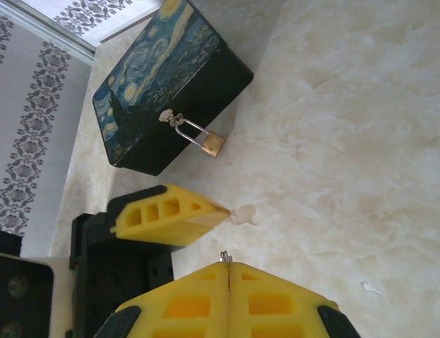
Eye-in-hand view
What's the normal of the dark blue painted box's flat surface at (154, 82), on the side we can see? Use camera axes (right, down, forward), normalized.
[-0.59, -0.23, -0.78]
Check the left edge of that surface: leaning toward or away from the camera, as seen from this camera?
Away from the camera
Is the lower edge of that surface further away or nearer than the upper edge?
Nearer
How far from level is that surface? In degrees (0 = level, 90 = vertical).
1 deg
